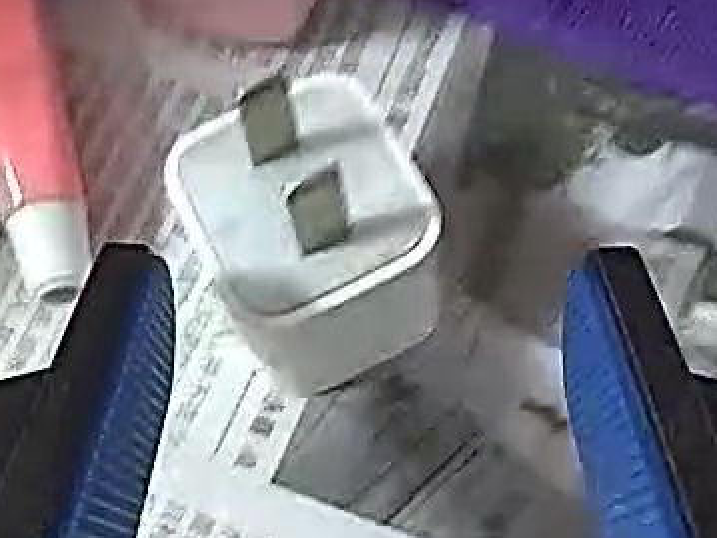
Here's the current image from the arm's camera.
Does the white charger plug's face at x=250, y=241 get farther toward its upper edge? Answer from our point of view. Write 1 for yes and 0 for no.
1
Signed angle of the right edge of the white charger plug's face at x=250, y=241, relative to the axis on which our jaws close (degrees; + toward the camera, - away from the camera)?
5
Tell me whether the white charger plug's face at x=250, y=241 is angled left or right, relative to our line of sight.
Left
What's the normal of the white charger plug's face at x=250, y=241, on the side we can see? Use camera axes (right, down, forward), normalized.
(-0.10, -0.33, -0.94)
